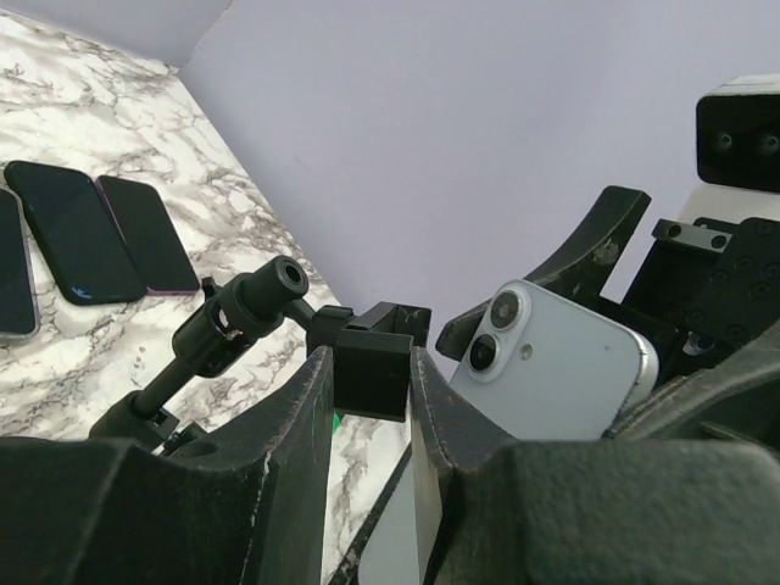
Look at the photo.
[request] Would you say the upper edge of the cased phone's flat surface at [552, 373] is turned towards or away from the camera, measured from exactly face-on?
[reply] away
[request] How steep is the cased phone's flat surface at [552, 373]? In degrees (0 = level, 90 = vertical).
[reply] 75°
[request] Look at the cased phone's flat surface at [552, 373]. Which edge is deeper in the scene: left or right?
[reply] left
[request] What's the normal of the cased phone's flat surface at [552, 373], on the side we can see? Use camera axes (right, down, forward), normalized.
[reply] [-0.81, -0.29, -0.51]
